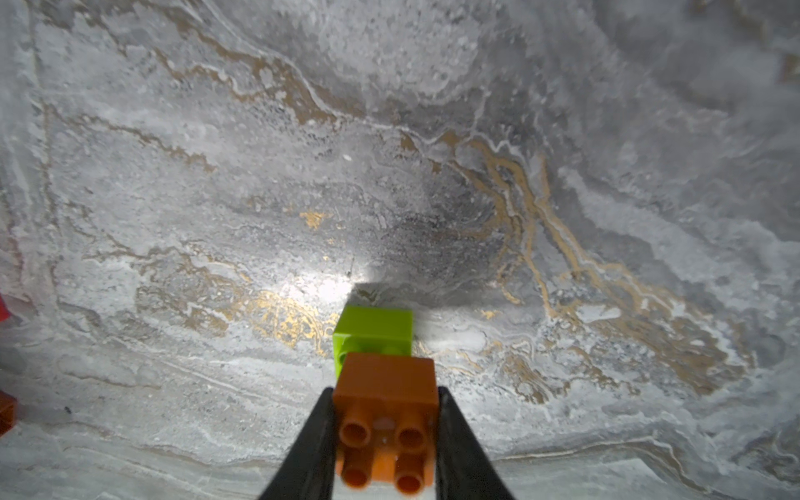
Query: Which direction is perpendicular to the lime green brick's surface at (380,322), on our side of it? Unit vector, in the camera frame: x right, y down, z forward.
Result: x=0.05, y=-0.91, z=-0.41
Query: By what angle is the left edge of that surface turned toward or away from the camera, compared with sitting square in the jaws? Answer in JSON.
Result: {"direction": "toward", "degrees": 1}
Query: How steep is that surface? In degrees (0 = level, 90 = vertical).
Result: 88°
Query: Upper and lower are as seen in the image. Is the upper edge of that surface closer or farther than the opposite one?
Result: Farther
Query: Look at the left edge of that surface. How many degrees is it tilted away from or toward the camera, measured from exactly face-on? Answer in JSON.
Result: {"direction": "toward", "degrees": 2}
